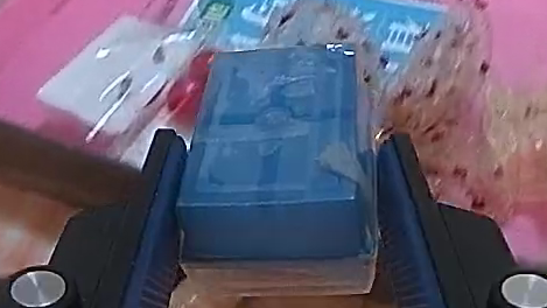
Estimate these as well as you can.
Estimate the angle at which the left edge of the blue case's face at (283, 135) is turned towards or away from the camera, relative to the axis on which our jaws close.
8 deg away
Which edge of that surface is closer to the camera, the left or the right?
Right
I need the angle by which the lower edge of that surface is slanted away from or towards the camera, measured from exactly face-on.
43 deg towards
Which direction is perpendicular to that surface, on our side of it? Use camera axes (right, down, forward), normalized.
x=-0.14, y=-0.66, z=-0.74
